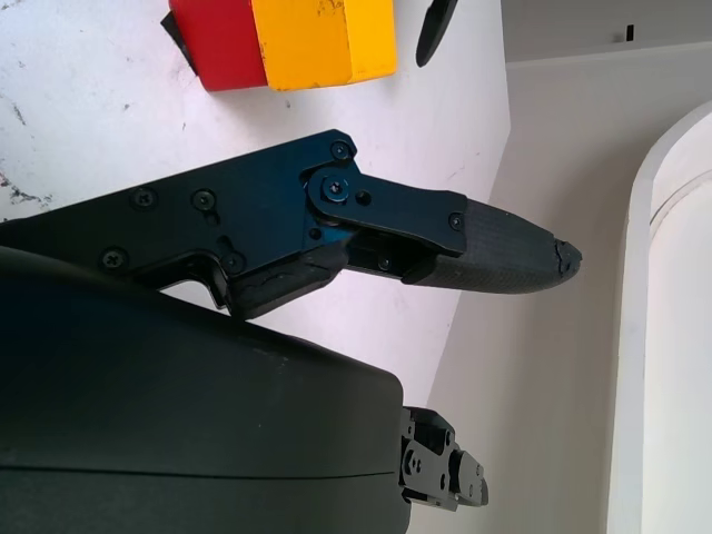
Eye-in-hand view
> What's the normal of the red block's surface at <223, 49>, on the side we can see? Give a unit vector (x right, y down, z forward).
x=-0.44, y=0.65, z=-0.62
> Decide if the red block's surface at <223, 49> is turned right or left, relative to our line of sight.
left
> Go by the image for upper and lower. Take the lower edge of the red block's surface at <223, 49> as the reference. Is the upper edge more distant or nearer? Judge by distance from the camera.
nearer
